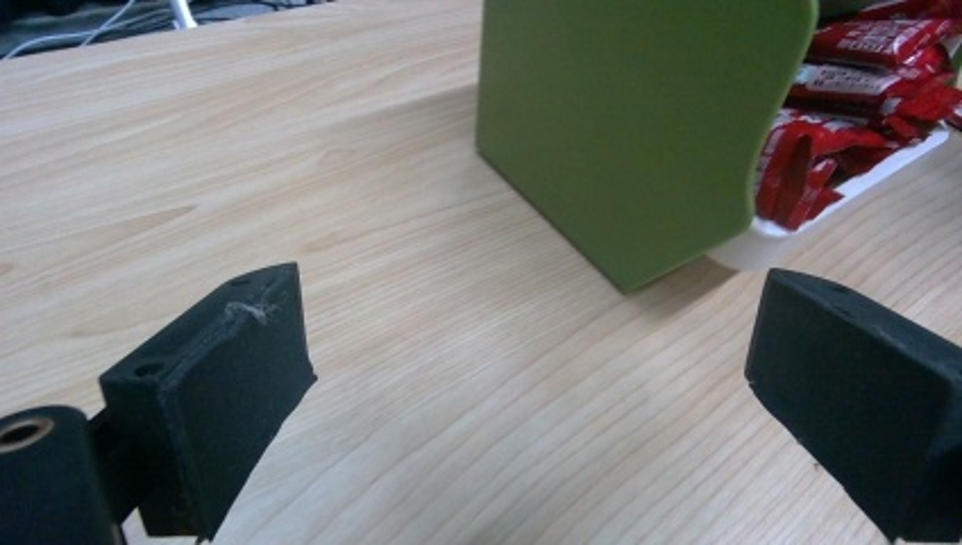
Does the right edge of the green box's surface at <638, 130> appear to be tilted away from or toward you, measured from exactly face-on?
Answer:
Toward me.
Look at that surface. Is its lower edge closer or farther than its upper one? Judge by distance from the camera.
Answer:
Farther.
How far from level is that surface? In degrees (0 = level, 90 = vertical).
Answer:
89 degrees.
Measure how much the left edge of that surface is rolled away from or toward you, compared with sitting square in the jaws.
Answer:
Away from me by 56 degrees.
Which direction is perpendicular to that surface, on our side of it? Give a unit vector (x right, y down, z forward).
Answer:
[-0.83, 0.38, -0.41]
